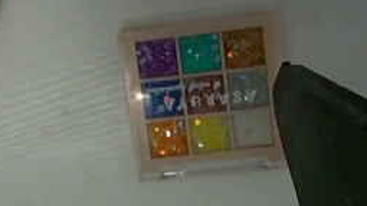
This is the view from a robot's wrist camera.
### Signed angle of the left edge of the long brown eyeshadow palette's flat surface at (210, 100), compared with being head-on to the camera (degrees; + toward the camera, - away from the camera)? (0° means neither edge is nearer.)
5

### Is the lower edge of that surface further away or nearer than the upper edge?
further away

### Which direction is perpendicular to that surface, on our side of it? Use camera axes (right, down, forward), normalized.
[0.03, 0.35, -0.94]

